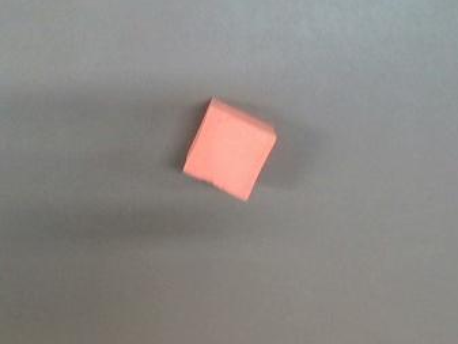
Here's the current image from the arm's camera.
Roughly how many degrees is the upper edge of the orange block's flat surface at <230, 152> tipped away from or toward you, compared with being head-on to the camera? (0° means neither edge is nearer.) 6° toward.
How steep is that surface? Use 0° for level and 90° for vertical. 8°.
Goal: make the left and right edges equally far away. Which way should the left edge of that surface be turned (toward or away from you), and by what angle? Turn it 7° toward me.
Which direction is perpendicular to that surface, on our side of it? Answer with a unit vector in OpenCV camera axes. (-0.12, 0.13, -0.98)
